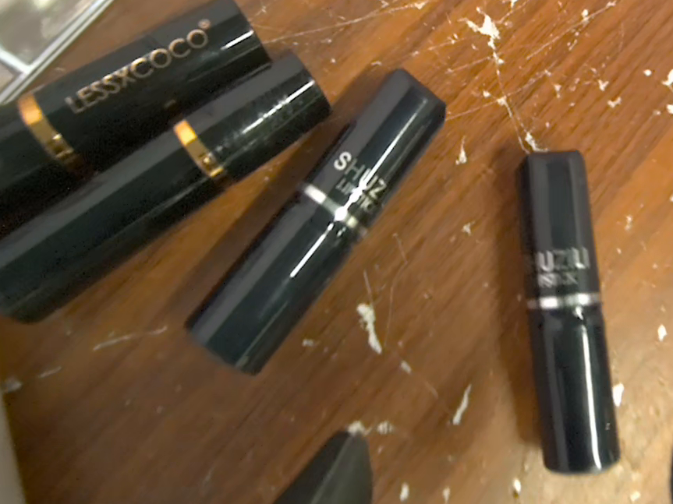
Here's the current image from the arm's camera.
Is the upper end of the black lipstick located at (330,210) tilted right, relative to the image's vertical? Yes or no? yes
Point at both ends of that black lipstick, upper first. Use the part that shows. (425,86) and (220,358)
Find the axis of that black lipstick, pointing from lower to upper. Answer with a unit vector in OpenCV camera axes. (0.60, -0.80, -0.02)
